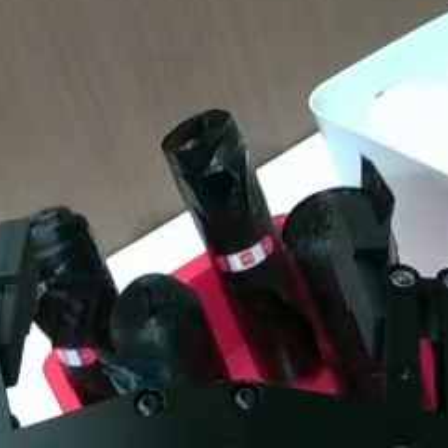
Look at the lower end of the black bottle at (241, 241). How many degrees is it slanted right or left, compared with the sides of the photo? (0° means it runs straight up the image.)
Right by 21°
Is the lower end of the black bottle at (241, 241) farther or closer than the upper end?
Farther
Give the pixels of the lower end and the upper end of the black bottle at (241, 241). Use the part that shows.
(295, 381) and (193, 116)
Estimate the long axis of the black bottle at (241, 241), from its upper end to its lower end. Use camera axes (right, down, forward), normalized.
x=0.32, y=0.83, z=0.46
